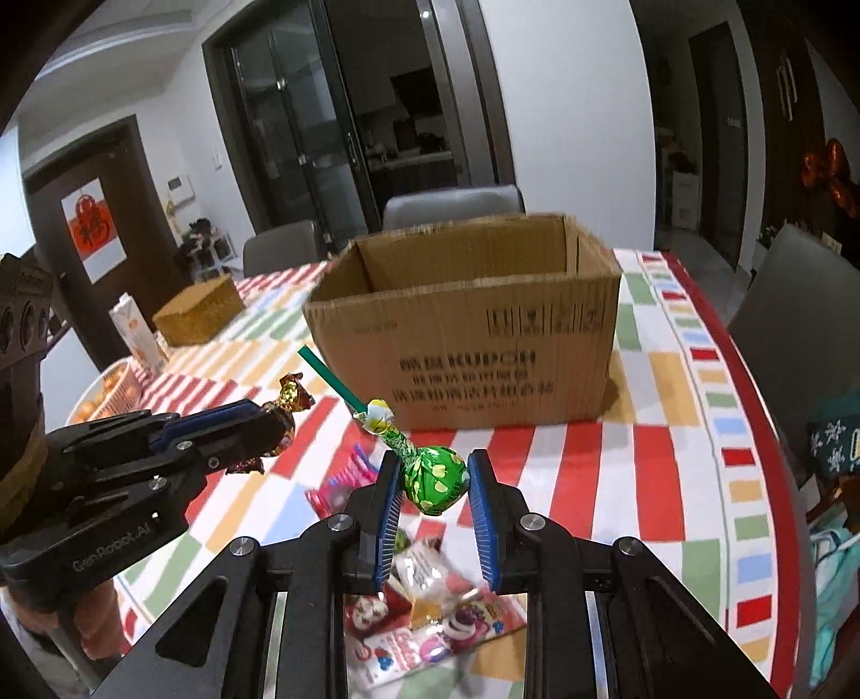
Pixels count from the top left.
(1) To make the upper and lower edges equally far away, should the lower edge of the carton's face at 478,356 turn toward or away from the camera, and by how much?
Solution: Turn it toward the camera by 41°
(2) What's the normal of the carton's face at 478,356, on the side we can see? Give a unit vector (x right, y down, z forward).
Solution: (-0.13, 0.64, -0.76)
